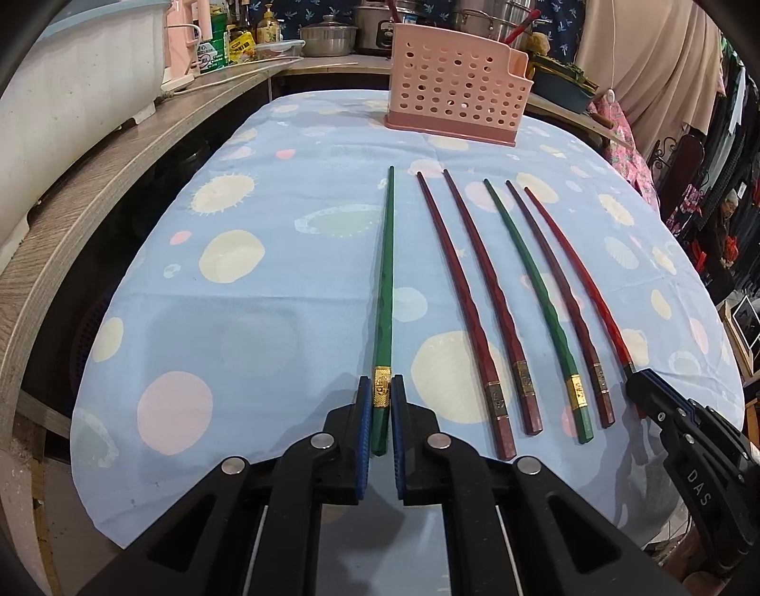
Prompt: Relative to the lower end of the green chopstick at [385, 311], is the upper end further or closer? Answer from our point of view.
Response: Further.

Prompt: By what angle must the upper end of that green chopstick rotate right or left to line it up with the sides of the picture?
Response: Turn it 3 degrees left.

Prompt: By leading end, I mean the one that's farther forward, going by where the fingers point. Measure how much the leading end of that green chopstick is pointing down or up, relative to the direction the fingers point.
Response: 38 degrees up.

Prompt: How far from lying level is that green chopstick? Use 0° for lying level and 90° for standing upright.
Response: 2 degrees.

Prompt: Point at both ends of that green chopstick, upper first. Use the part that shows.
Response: [391, 166] and [378, 455]

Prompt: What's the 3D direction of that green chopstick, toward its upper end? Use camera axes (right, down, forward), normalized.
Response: [0.05, -0.78, 0.63]

